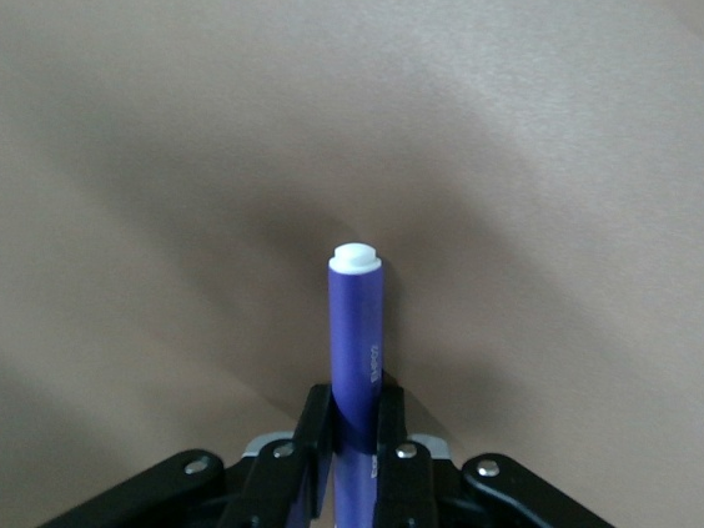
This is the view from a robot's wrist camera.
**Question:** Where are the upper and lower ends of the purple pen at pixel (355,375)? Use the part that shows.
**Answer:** (358,243) and (351,527)

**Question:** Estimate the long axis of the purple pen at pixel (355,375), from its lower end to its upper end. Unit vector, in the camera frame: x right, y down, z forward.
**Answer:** x=0.02, y=-0.95, z=-0.32

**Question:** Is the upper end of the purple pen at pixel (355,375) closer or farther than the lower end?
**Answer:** Closer.

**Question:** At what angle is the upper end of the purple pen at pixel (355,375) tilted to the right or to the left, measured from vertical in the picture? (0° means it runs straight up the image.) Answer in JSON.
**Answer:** {"direction": "right", "degrees": 2}

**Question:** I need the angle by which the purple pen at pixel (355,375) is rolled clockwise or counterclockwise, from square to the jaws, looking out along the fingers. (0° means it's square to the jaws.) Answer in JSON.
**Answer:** {"direction": "CW", "degrees": 4}

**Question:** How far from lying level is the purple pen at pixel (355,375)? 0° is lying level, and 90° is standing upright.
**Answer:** 1°.

